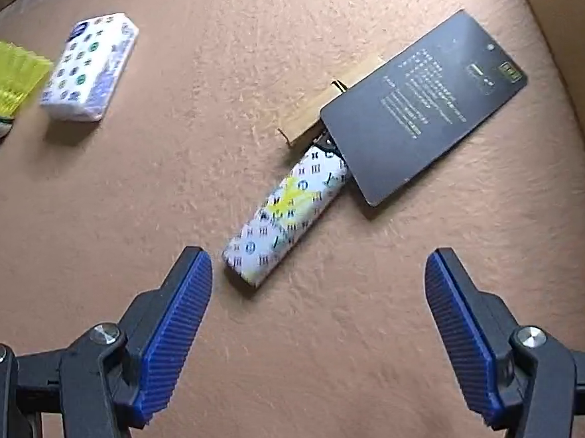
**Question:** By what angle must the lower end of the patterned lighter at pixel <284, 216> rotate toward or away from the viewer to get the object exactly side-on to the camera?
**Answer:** 0°

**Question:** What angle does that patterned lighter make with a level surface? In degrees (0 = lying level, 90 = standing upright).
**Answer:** 1°

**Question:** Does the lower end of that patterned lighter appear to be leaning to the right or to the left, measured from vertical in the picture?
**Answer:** to the left

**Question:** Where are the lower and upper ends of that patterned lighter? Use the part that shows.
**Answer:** <233, 278> and <336, 153>

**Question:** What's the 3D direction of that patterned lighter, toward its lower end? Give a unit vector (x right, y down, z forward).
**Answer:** x=-0.64, y=0.77, z=0.00

